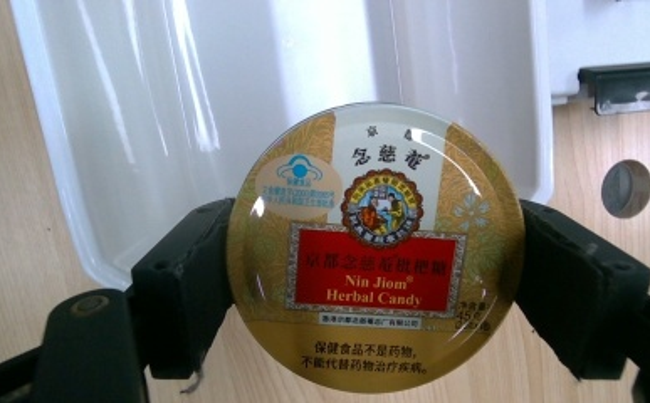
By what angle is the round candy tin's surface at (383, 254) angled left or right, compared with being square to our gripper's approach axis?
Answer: 2° right
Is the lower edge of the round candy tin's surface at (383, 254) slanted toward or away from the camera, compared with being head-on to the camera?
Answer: away
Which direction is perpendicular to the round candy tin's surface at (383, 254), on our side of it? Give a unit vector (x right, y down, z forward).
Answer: x=-0.01, y=0.17, z=-0.99
